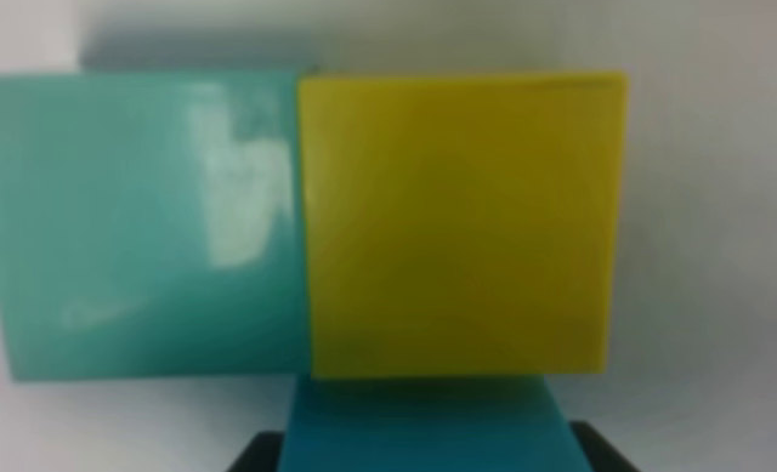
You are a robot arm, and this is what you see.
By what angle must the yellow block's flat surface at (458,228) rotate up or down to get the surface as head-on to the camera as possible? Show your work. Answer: Normal (right, down, forward): [0.02, 0.23, -0.97]
Result: Turn it up by 13 degrees.
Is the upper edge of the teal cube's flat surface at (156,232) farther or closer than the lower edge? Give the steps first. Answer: Normal (right, down, forward): [0.05, 0.23, -0.97]
Result: Closer.
